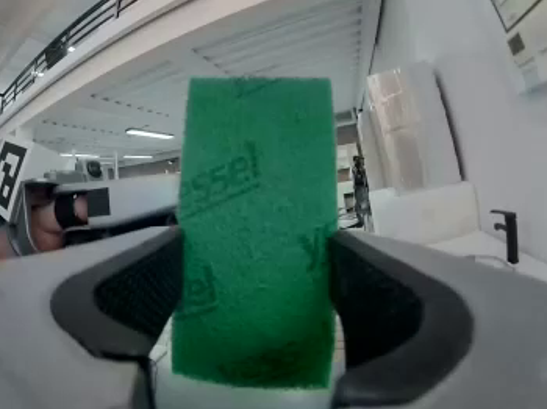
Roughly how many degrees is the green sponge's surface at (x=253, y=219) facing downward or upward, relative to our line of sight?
7 degrees down.
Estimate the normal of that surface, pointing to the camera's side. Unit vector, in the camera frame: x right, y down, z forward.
(0.06, 0.07, -1.00)
